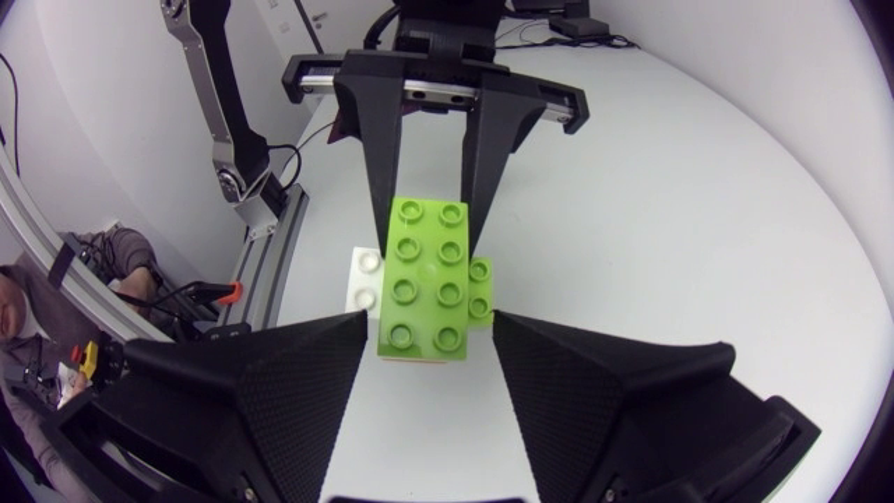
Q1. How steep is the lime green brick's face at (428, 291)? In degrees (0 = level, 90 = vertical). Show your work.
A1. Normal (right, down, forward): (0.14, -0.36, -0.92)
Up: (-0.25, -0.62, -0.74)
Result: 29 degrees

